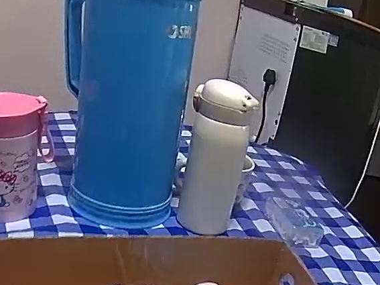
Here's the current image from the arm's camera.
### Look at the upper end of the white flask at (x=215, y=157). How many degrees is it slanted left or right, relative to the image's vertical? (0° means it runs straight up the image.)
right by 9 degrees

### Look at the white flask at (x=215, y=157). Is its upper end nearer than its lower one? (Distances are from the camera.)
yes

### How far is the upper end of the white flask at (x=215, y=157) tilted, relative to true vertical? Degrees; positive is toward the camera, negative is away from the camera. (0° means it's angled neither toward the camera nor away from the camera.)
-1

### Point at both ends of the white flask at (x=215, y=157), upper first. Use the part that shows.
(x=226, y=80) and (x=202, y=234)

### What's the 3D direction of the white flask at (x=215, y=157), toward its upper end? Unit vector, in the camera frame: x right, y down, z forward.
[0.14, -0.94, -0.32]

